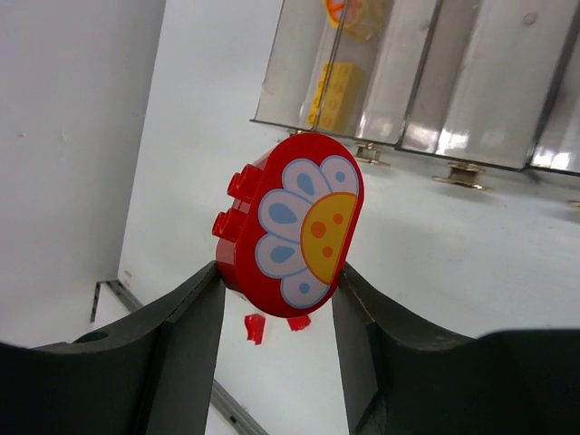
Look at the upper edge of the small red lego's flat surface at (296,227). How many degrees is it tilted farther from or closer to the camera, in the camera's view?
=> Closer to the camera by 3 degrees.
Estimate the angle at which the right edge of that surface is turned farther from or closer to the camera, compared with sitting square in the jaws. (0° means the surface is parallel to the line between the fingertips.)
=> Farther from the camera by 24 degrees.
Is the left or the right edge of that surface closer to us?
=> The left edge.
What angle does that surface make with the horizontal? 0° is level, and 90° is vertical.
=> 66 degrees.
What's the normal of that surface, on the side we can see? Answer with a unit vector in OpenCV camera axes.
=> (0.39, 0.02, -0.92)
